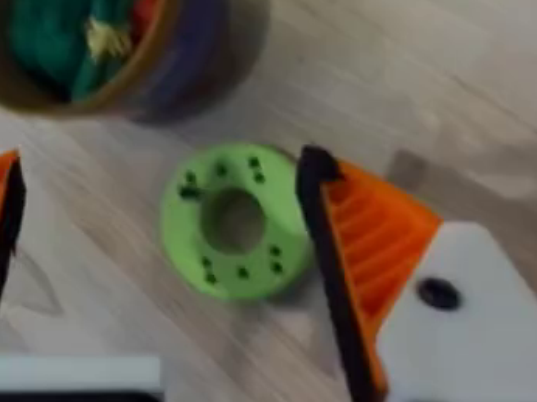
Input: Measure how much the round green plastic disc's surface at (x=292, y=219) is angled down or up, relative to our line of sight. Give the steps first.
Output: Normal (right, down, forward): [-0.31, 0.03, -0.95]
Result: down by 3 deg
